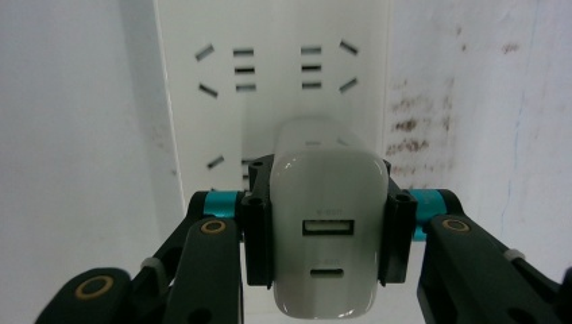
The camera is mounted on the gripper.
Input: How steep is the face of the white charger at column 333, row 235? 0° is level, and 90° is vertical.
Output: 1°
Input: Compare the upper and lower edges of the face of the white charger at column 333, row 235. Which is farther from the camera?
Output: the lower edge
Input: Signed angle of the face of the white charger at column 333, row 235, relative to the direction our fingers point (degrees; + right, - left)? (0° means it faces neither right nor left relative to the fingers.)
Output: 2
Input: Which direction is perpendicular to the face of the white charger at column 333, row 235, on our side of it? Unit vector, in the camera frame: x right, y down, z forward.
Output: (0.03, 0.28, -0.96)
